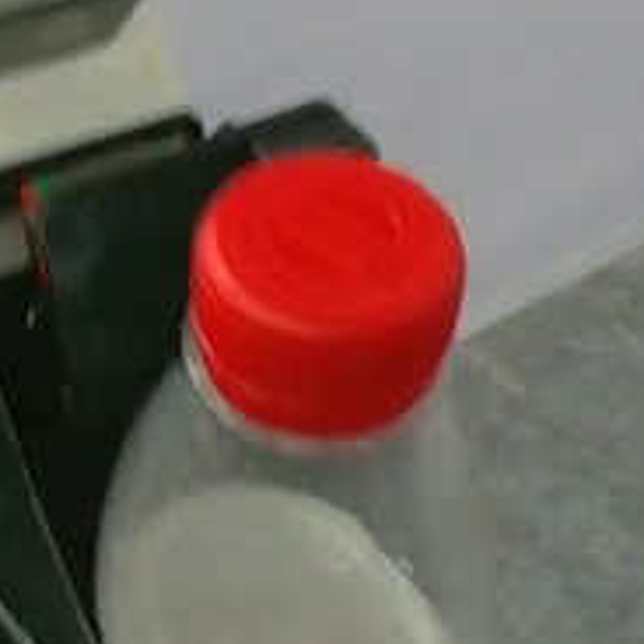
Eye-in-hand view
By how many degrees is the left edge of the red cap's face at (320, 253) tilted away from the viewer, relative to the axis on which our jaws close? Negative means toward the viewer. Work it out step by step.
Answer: Normal (right, down, forward): (-0.04, -0.61, -0.79)
Line between the fingertips: (1.00, -0.01, -0.02)
Result: 1
